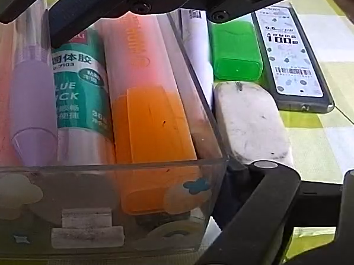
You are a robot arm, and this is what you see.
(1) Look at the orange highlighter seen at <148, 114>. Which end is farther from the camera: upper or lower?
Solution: the upper end
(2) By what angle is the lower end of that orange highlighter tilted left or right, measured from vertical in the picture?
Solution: 11 degrees right
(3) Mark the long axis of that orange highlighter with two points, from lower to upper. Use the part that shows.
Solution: <168, 214> and <128, 13>
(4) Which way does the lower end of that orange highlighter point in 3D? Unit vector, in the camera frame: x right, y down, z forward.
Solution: (0.17, 0.65, -0.74)
